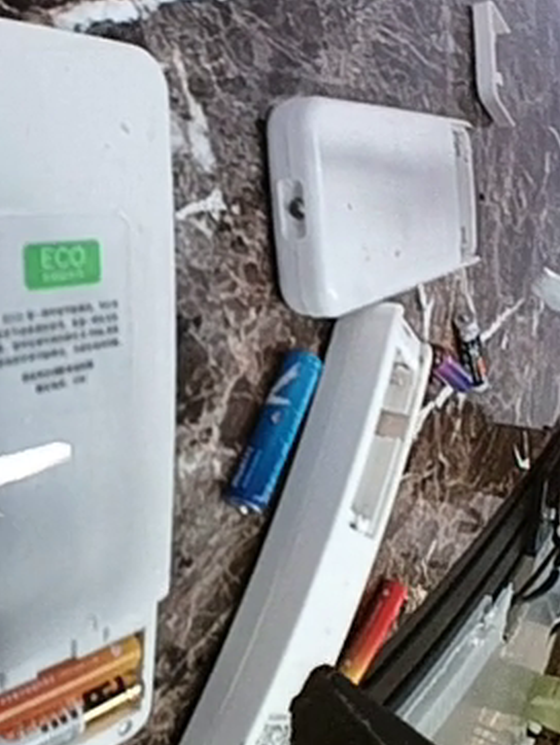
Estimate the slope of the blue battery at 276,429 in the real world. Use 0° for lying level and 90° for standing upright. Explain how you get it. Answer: Ends: lower 242,507; upper 308,350
Axis, upper to lower (right, down, forward): [-0.36, 0.86, -0.36]
Up: [0.84, 0.11, -0.54]
Result: 1°.
